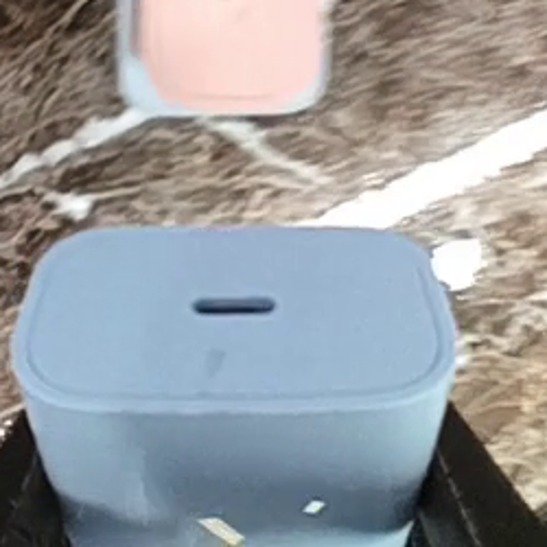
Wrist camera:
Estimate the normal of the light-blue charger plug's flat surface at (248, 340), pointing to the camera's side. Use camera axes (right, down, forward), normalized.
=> (0.02, -0.76, -0.65)
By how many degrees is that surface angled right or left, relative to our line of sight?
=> 0 degrees
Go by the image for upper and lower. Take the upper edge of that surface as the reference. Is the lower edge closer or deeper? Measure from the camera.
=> closer
